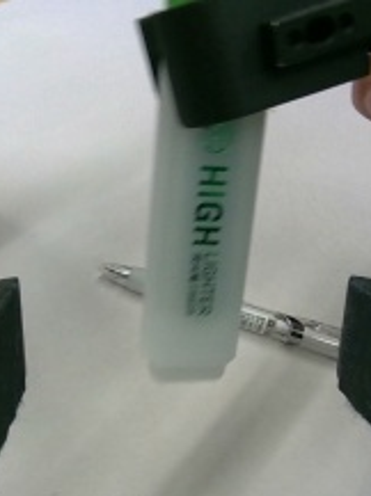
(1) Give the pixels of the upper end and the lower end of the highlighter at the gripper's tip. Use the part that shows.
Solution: (x=221, y=72) and (x=180, y=383)
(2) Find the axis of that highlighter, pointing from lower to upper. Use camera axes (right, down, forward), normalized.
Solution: x=0.12, y=-0.95, z=-0.29
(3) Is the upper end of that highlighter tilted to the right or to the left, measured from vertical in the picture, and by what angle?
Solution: 8° right.
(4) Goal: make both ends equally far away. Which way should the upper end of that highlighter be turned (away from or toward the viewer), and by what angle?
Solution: Turn it 16° away from the viewer.
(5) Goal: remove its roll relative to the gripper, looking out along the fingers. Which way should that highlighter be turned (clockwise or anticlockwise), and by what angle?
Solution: Turn it 5° anticlockwise.
